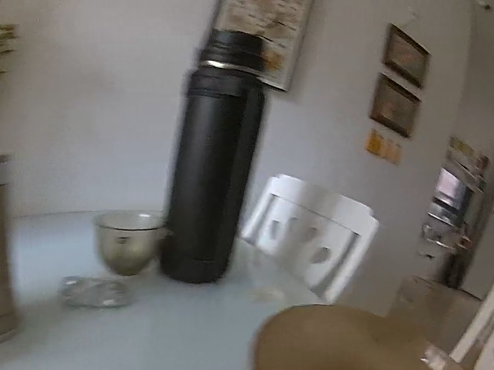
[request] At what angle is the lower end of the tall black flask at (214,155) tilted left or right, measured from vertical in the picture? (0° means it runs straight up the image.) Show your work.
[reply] Ends: lower (192,283); upper (240,32)
Result: left by 11°
